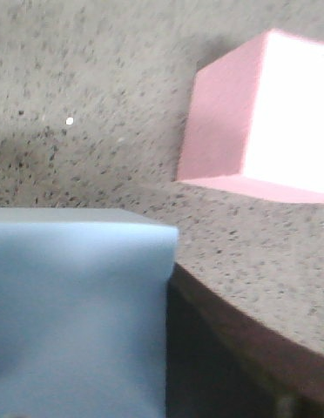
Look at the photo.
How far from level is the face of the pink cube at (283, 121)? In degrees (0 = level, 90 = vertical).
1°
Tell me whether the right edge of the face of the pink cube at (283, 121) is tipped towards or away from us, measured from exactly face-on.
away
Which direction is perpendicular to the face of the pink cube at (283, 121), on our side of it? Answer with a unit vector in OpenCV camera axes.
x=0.38, y=0.03, z=-0.93
